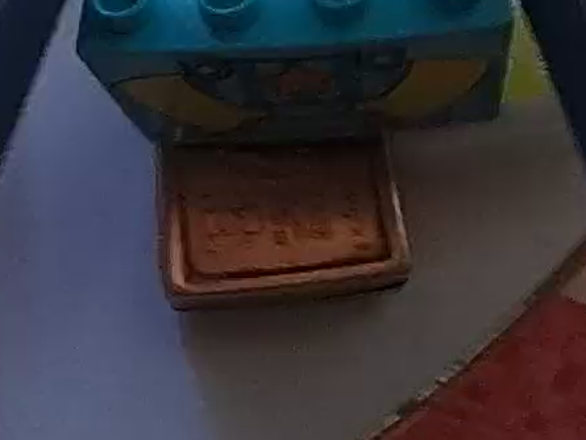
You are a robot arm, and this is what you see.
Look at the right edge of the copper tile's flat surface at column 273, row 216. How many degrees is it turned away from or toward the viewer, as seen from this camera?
0°
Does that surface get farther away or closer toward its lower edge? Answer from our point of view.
closer
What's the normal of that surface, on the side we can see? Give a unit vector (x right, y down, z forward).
(0.02, -0.19, -0.98)
